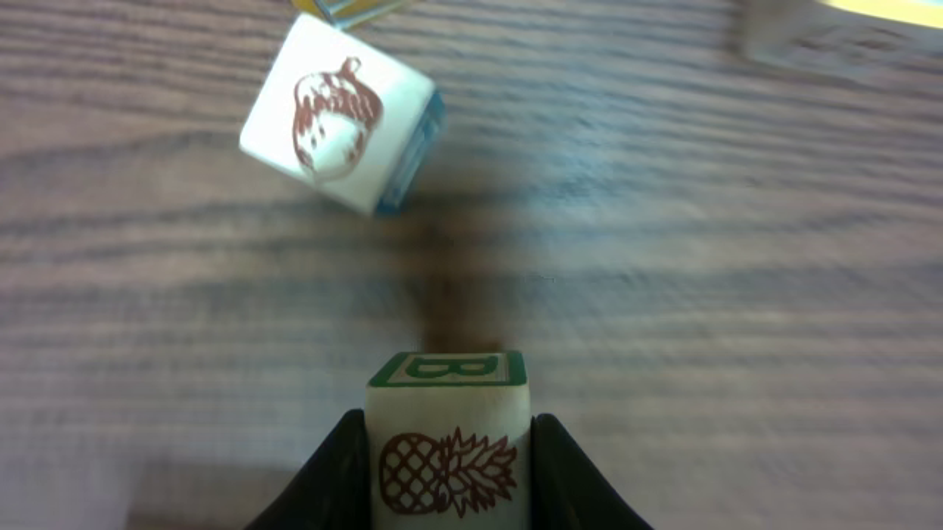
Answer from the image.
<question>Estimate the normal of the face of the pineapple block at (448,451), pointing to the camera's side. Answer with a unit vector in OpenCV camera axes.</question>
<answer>x=-0.01, y=-0.09, z=-1.00</answer>
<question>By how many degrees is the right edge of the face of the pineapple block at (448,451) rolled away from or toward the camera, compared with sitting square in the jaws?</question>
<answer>1 degree toward the camera</answer>
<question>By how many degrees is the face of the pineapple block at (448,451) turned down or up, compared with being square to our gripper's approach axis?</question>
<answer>30 degrees up</answer>
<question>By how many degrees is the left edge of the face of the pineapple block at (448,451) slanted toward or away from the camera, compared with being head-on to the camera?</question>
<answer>3 degrees away from the camera</answer>
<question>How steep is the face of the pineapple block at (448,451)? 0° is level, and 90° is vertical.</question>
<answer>11 degrees</answer>
